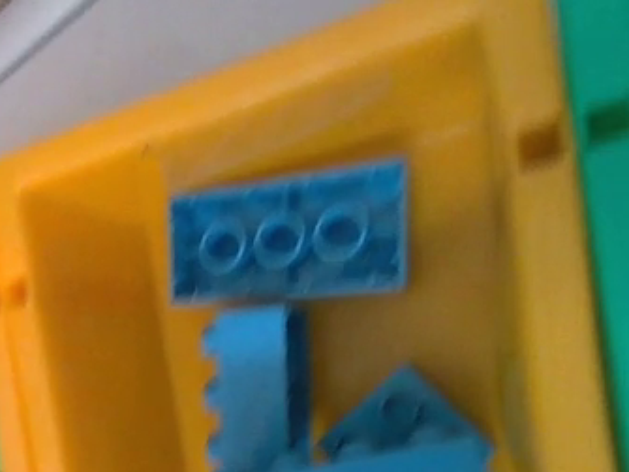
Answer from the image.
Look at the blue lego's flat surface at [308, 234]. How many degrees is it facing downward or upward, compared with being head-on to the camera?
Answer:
2 degrees upward
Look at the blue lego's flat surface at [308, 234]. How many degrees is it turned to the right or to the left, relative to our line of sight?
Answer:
7 degrees to the left
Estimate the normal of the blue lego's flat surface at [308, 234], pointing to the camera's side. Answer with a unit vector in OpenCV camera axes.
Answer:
(-0.12, -0.04, -0.99)
